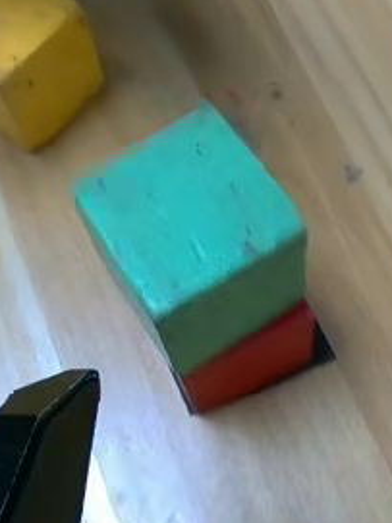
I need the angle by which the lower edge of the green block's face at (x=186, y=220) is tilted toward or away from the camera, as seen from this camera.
32° toward
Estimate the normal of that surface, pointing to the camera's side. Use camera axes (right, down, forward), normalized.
(-0.12, -0.48, -0.87)
